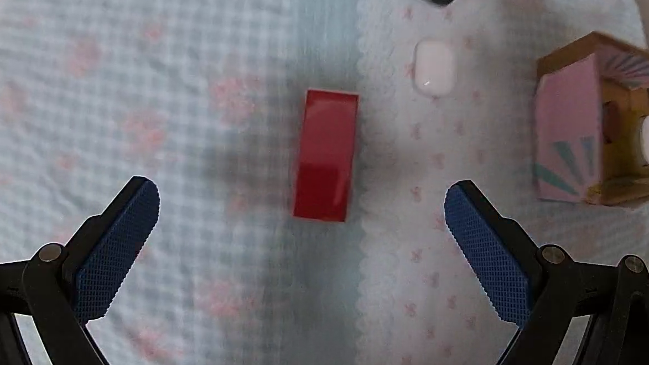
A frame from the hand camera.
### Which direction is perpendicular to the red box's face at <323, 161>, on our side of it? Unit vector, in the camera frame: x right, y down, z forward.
[0.10, 0.03, -0.99]

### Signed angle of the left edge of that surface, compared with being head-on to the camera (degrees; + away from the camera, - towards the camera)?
-6

